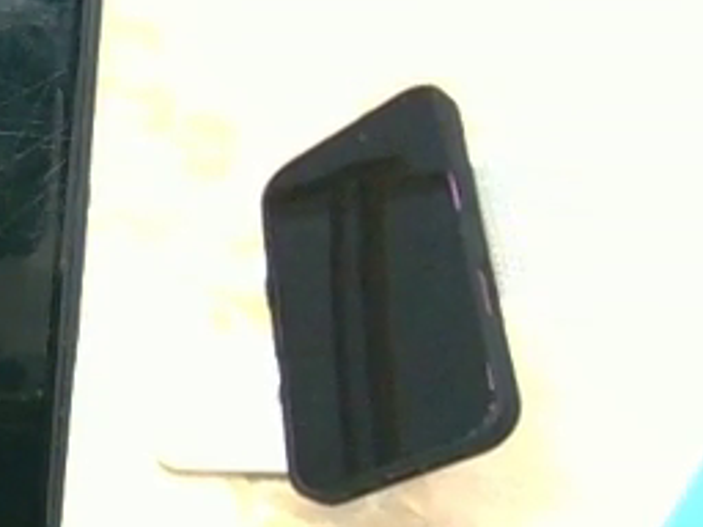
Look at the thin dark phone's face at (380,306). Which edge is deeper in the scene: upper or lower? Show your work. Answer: Normal (right, down, forward): x=-0.55, y=-0.43, z=-0.71
Result: Upper
